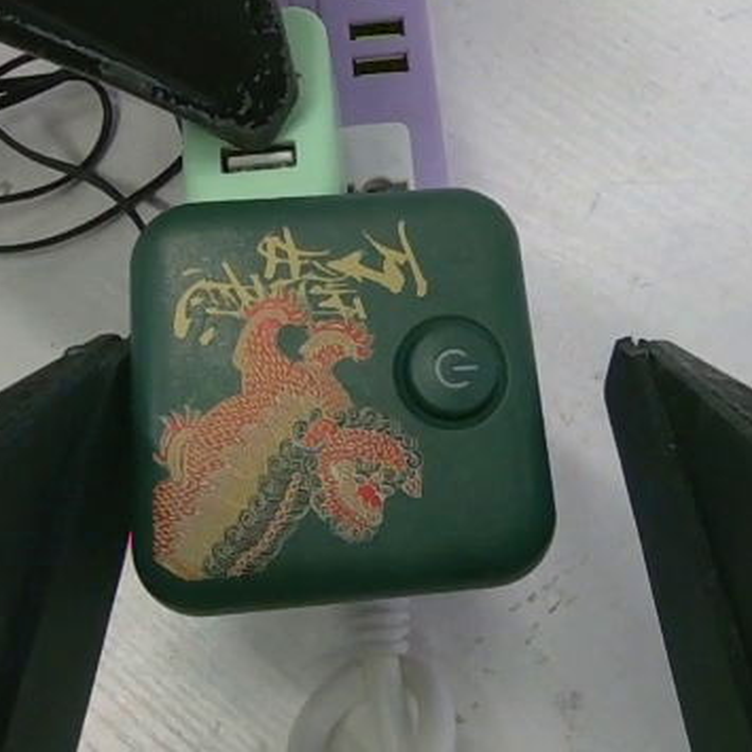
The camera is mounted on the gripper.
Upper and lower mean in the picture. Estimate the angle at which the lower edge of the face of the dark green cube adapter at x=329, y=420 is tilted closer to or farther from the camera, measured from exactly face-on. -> closer to the camera by 7 degrees
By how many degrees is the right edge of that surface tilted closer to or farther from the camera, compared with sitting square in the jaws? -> farther from the camera by 3 degrees
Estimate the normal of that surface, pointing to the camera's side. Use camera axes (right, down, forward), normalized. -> [0.03, -0.17, -0.98]
